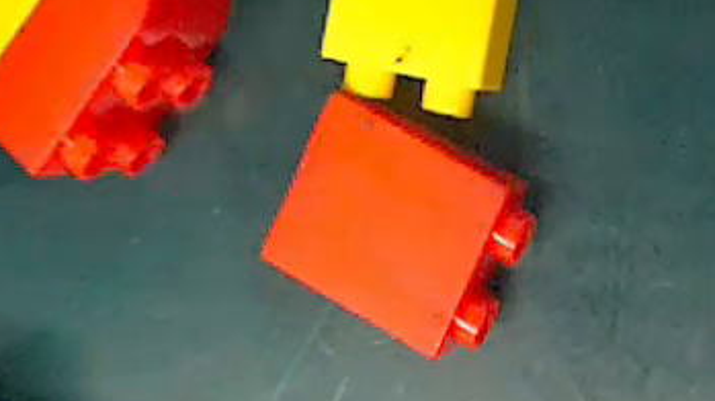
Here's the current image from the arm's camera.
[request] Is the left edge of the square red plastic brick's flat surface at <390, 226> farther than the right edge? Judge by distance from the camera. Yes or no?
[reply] yes
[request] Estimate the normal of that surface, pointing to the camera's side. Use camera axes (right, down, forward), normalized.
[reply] (-0.36, 0.05, -0.93)
